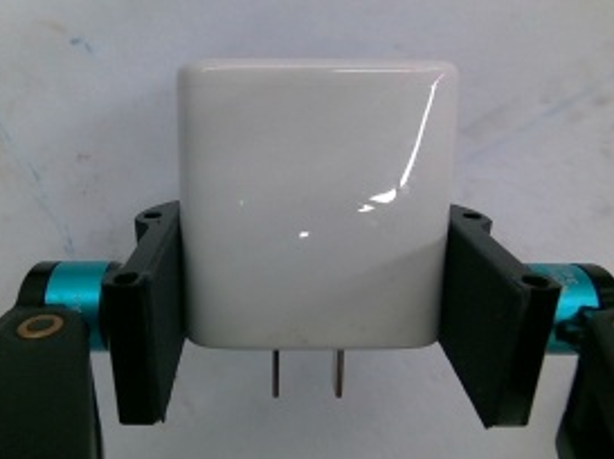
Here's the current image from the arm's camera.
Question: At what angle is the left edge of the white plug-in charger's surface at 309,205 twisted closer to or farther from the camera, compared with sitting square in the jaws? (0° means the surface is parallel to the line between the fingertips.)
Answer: 0 degrees

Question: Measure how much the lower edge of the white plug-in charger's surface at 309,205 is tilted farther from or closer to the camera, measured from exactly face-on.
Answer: Farther from the camera by 8 degrees

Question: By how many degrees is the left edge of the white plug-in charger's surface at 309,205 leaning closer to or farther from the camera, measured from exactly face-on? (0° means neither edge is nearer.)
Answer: Closer to the camera by 5 degrees

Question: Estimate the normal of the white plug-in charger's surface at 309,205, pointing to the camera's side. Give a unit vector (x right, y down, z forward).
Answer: x=0.08, y=0.18, z=-0.98

